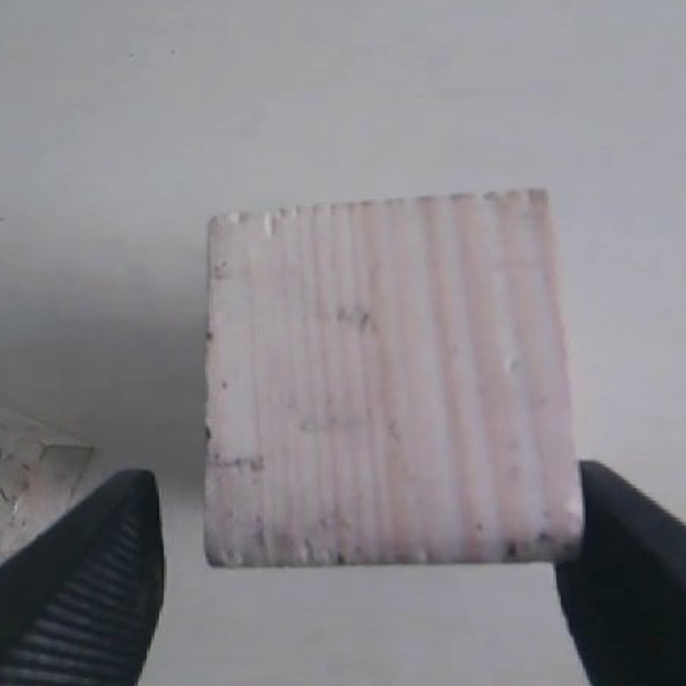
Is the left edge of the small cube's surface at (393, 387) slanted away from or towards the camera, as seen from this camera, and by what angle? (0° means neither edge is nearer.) away by 3 degrees
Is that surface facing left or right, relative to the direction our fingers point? left
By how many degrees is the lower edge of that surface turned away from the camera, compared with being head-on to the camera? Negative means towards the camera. -6
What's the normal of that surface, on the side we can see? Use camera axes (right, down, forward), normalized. x=-0.12, y=-0.17, z=-0.98
